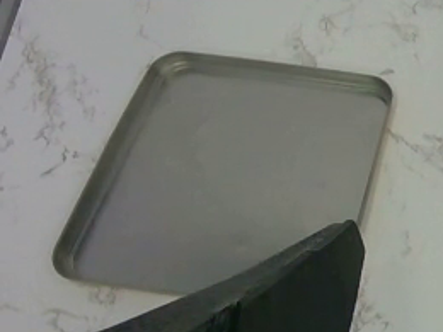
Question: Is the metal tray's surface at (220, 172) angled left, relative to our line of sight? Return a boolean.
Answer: true

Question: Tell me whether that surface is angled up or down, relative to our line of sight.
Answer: up

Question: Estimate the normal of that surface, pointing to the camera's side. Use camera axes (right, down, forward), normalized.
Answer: (-0.31, -0.49, -0.81)

